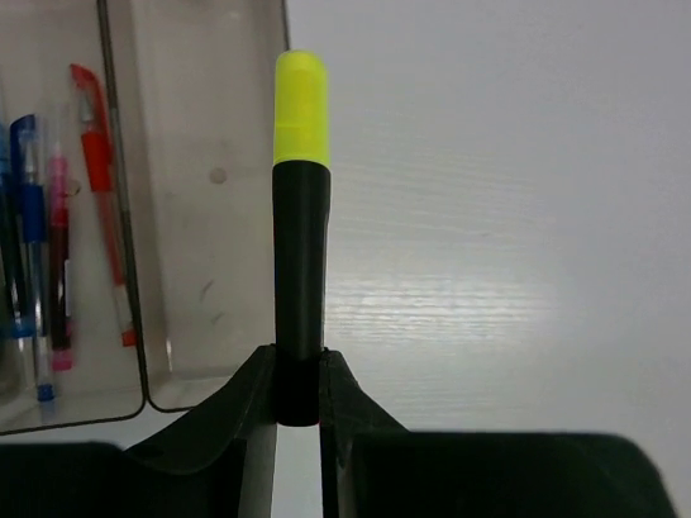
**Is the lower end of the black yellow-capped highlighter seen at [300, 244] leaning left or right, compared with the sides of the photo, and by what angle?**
left by 2°

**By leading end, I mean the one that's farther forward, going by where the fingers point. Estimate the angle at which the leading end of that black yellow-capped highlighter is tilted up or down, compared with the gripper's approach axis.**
up by 42°

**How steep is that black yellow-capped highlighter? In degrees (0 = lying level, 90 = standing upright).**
0°

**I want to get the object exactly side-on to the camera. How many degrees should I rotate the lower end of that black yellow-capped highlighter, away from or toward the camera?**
turn it away from the camera by 5°

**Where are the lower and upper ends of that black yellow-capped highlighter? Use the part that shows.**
[296, 424] and [305, 51]

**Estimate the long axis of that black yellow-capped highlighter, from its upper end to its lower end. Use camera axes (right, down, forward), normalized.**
[-0.03, 1.00, -0.05]

